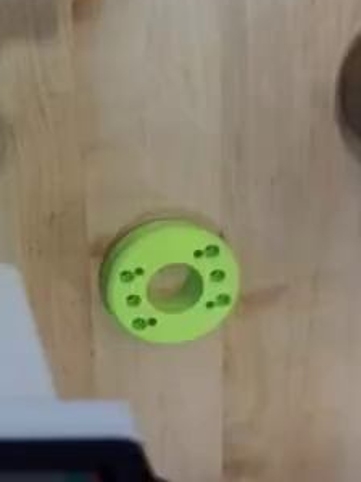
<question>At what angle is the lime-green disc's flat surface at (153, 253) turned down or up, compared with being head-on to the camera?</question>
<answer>down by 23 degrees</answer>
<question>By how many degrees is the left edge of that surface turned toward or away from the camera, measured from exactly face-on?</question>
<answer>toward the camera by 25 degrees</answer>
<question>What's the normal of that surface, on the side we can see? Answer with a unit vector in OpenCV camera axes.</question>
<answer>(0.42, 0.35, -0.84)</answer>
